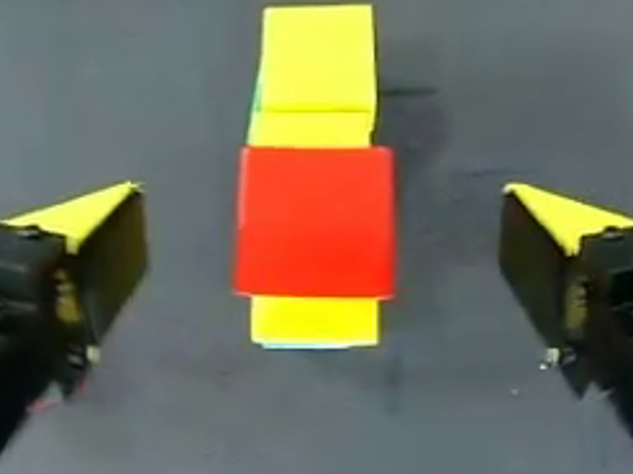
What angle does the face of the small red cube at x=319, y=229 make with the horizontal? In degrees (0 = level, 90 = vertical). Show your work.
Normal (right, down, forward): (-0.08, -0.03, -1.00)
Up: (-0.12, -0.05, -0.99)
Result: 2 deg
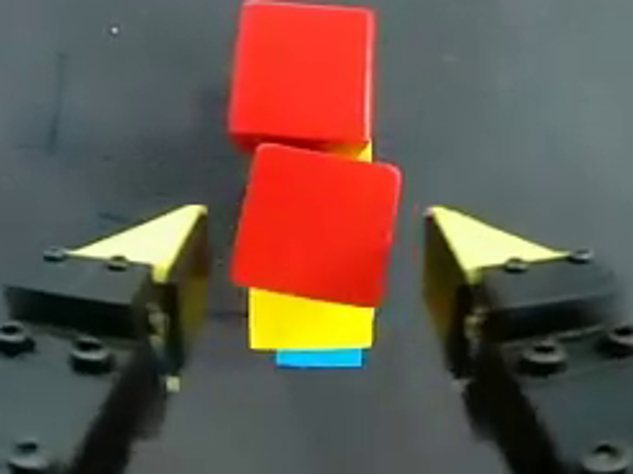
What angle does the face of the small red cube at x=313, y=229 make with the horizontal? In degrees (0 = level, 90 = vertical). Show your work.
Normal (right, down, forward): (0.06, 0.02, -1.00)
Up: (0.10, -0.03, -0.99)
Result: 4 deg
